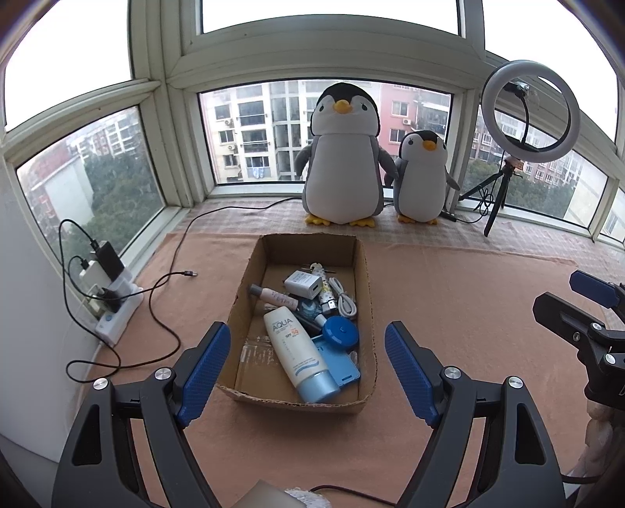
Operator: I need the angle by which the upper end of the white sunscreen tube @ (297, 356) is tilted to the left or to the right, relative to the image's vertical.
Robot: 29° to the left.
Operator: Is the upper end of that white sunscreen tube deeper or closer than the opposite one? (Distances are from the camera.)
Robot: Deeper.
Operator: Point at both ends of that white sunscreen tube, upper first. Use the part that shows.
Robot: (273, 310) and (323, 401)
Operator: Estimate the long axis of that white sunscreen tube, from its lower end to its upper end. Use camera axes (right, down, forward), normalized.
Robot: (-0.46, -0.55, 0.70)
